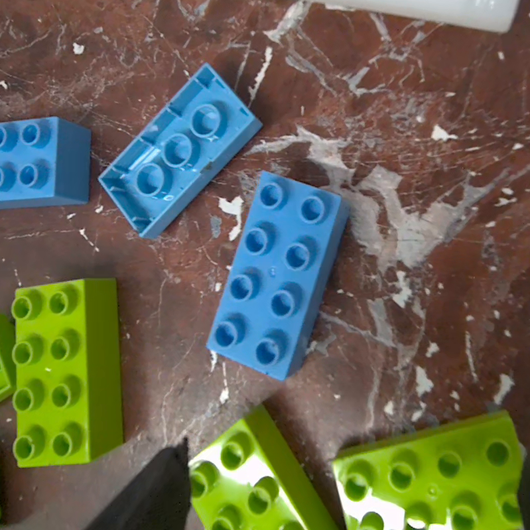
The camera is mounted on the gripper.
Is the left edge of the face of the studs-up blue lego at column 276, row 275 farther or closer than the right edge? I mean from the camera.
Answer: Farther
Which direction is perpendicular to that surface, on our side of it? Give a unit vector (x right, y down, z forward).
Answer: [-0.36, -0.03, -0.93]
